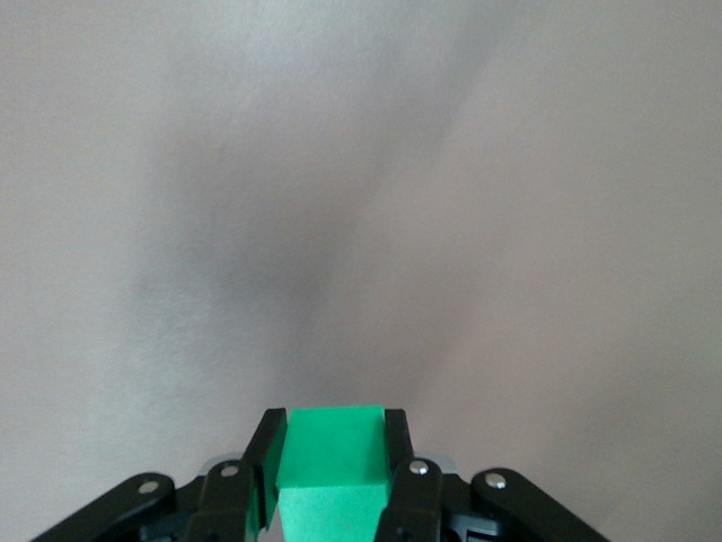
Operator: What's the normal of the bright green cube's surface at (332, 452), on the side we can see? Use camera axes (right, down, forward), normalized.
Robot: [-0.05, -0.89, -0.45]
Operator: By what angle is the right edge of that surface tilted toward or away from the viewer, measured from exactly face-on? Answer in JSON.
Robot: {"direction": "toward", "degrees": 7}
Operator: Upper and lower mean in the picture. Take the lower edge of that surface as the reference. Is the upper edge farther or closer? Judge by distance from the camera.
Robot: Farther.
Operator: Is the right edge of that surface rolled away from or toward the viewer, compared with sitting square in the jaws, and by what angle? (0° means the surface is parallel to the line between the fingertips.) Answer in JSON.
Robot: {"direction": "toward", "degrees": 2}
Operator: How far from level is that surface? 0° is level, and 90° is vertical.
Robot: 89°.
